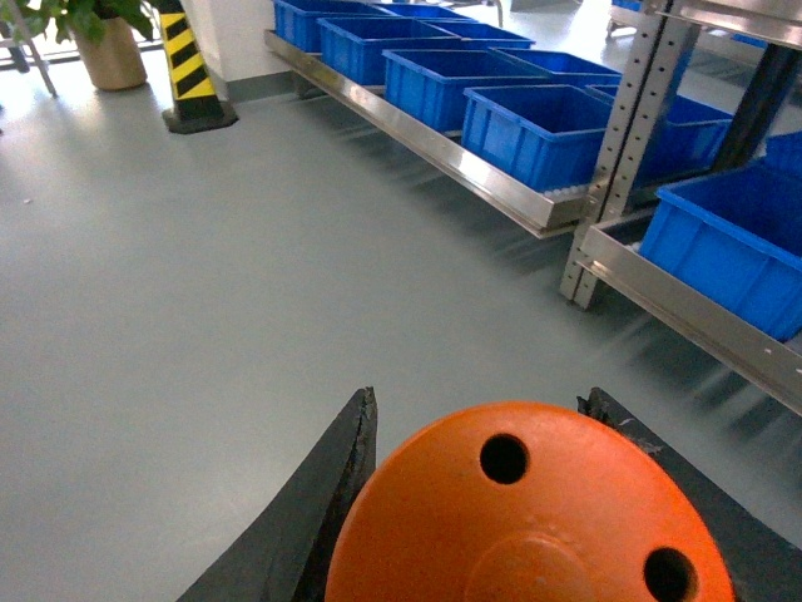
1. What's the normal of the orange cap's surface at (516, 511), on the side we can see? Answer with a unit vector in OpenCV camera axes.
(-0.08, -0.42, -0.90)
